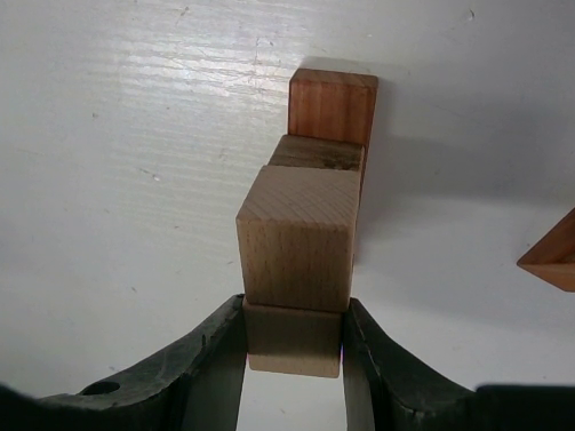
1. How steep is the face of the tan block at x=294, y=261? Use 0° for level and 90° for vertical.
1°
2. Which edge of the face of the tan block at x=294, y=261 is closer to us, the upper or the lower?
Upper
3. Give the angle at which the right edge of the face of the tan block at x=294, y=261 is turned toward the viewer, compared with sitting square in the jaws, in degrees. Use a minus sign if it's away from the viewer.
8
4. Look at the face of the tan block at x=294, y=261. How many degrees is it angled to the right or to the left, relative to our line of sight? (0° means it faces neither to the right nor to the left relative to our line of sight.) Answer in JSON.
{"direction": "left", "degrees": 13}
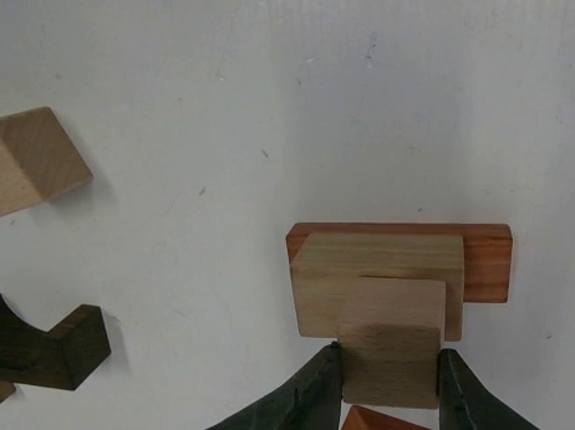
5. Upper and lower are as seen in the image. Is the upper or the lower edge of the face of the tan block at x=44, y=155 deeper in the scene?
Upper
